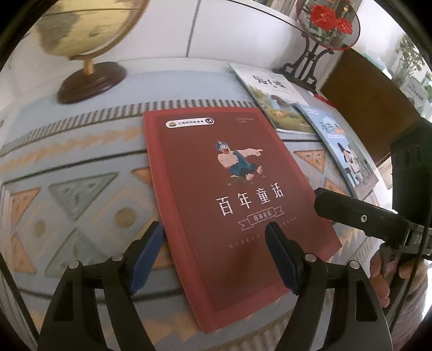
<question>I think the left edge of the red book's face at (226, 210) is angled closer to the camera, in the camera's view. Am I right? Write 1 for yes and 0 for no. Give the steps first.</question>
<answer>Normal (right, down, forward): x=0.23, y=-0.51, z=-0.83
Result: 1</answer>
